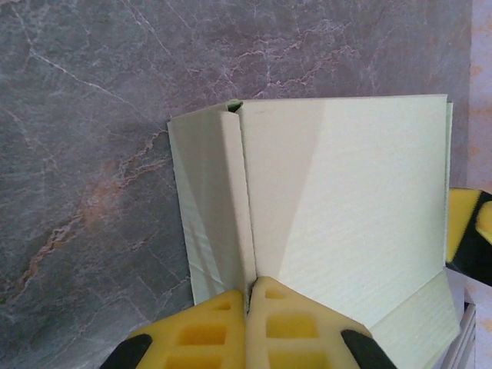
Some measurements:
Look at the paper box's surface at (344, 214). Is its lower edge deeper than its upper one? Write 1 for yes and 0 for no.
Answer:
1
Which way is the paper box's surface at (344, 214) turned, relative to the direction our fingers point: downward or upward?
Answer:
Upward.
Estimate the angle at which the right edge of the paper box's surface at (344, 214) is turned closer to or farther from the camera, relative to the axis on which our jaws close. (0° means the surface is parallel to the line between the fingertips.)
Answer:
Farther from the camera by 38 deg.
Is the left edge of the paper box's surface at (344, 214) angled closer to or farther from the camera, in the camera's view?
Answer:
Closer to the camera.
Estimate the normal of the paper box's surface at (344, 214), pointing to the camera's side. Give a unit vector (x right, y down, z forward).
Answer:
[0.61, 0.08, -0.79]
